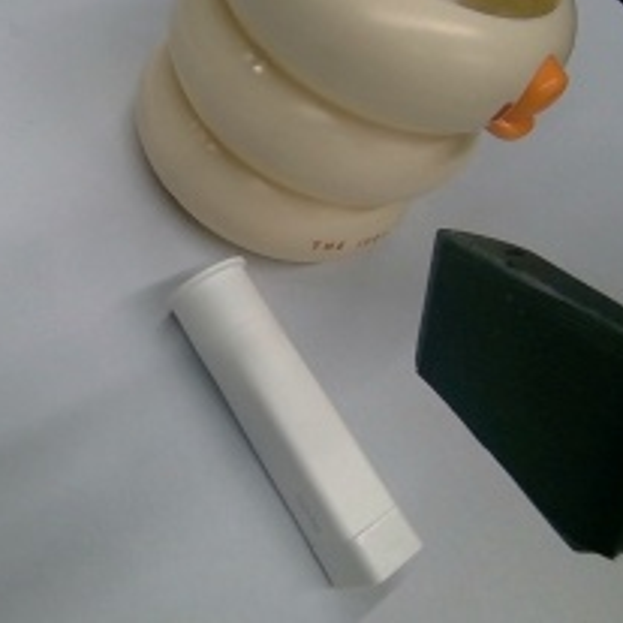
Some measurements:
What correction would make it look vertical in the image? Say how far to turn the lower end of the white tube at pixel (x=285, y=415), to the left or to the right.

Turn it left by 30 deg

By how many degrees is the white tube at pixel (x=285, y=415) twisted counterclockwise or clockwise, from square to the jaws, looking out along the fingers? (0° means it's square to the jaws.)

CCW by 33 deg

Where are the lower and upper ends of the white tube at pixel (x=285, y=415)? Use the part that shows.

(x=381, y=580) and (x=202, y=272)

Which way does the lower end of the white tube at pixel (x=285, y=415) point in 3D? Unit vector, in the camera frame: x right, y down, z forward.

[0.51, 0.86, -0.06]

